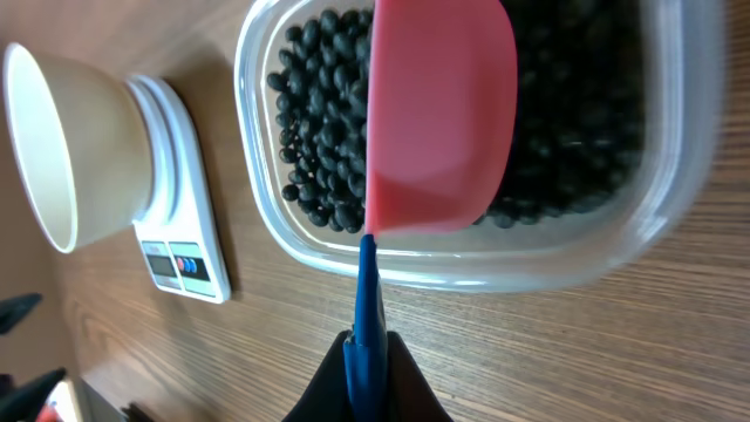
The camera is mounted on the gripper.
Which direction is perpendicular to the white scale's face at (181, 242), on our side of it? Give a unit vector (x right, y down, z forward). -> [-0.60, 0.27, -0.76]
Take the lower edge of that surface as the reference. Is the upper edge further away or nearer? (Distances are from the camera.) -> nearer
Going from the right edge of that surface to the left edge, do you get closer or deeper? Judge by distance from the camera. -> deeper
